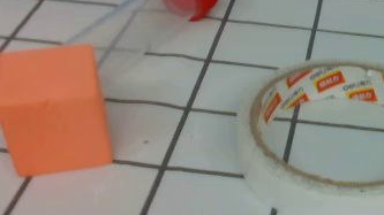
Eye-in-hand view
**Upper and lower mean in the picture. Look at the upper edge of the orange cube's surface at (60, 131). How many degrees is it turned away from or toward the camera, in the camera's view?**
toward the camera by 41 degrees

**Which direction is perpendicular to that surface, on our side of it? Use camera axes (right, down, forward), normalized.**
(0.08, 0.62, -0.78)

